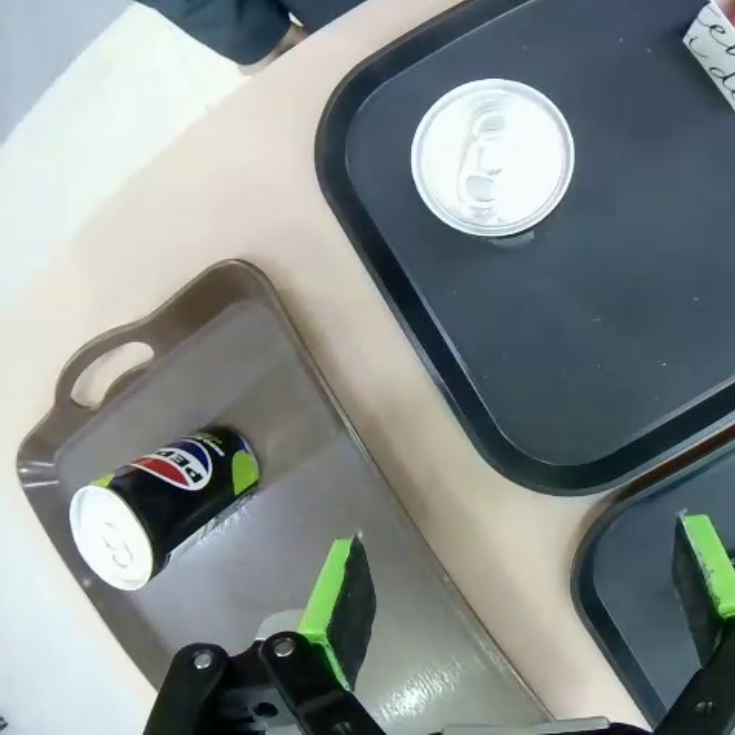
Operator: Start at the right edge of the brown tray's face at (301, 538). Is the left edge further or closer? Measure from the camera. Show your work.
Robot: Normal (right, down, forward): [-0.28, 0.17, -0.95]
Result: Further
